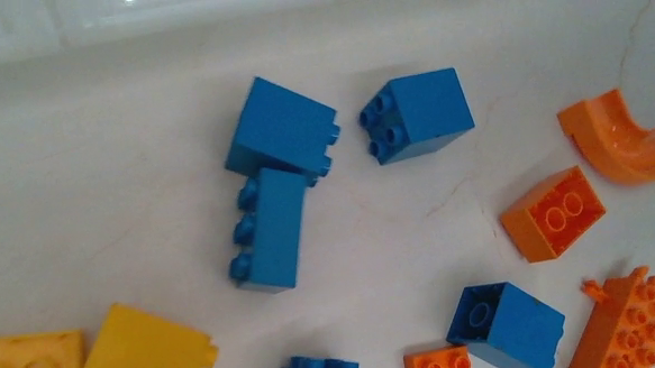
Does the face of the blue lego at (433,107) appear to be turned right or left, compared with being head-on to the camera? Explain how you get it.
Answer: Normal (right, down, forward): (0.35, -0.30, -0.89)
Result: right
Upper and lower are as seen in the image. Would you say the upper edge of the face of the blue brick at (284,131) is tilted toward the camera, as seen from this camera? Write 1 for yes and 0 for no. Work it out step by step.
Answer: Normal (right, down, forward): (0.35, -0.29, -0.89)
Result: 0
